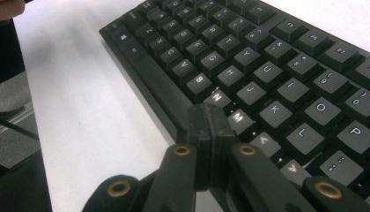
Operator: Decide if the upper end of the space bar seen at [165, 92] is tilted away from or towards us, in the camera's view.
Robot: away
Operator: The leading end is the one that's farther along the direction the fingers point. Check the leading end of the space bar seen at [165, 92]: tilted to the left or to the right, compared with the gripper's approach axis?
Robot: left
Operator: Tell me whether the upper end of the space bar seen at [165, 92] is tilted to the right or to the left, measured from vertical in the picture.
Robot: left
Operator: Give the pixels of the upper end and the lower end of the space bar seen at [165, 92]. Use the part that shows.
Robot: [139, 57] and [190, 126]
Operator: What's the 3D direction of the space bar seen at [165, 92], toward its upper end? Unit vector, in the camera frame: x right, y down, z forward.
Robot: x=-0.52, y=-0.68, z=0.52
